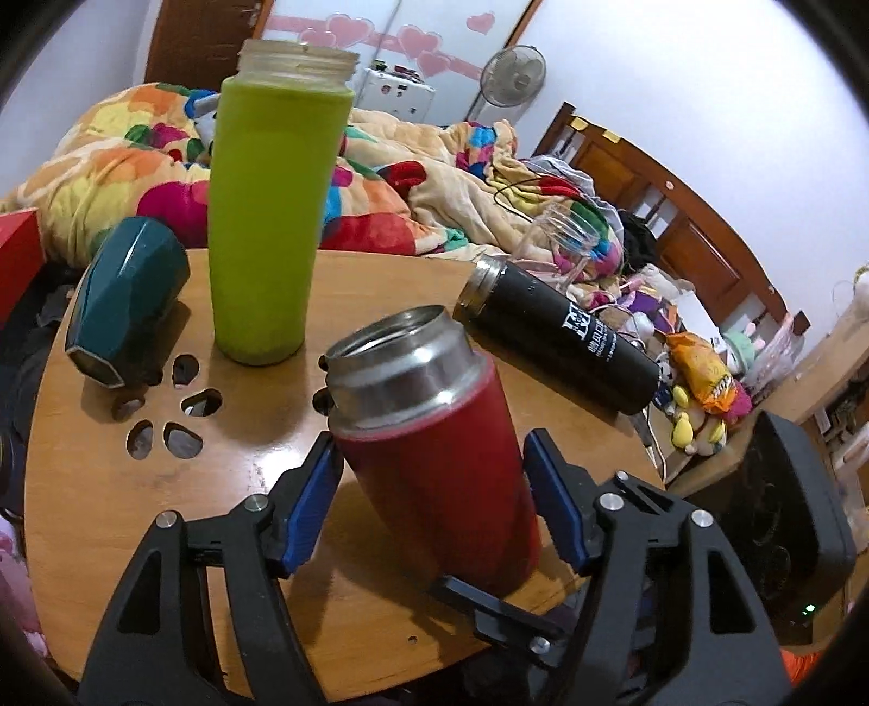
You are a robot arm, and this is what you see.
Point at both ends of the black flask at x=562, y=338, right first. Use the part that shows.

x=652, y=400 and x=466, y=280

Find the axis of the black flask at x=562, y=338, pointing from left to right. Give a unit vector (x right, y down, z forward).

[0.87, 0.50, 0.02]

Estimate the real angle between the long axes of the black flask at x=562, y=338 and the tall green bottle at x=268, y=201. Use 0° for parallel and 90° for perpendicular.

90 deg.

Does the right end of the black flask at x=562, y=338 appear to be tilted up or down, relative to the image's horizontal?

Down.

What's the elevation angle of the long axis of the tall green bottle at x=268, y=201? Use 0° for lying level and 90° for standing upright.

89 deg.

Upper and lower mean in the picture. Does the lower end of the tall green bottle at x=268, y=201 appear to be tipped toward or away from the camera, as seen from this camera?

Away.

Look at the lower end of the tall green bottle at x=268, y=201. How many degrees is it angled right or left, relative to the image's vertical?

9 deg left.

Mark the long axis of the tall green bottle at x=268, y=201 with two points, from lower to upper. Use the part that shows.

x=258, y=366 and x=308, y=43

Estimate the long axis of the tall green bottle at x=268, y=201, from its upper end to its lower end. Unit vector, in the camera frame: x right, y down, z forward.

[-0.38, 0.64, 0.67]

